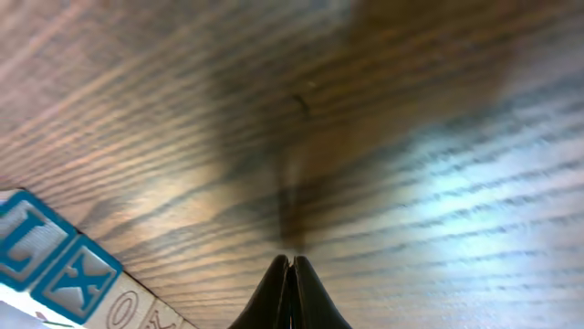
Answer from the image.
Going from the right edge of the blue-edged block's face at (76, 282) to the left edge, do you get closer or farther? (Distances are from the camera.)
Closer
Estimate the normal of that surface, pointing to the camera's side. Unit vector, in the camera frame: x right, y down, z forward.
[0.90, -0.07, -0.42]
